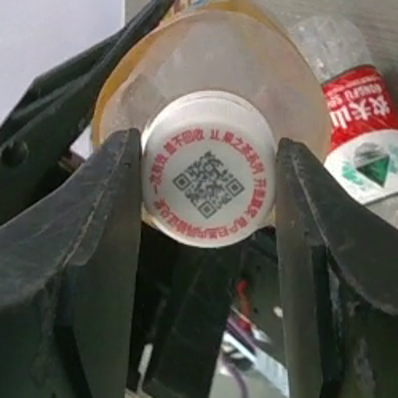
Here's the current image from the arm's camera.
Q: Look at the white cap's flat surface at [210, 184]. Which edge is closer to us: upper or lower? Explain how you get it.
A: Normal (right, down, forward): (0.05, 0.47, -0.88)
Result: upper
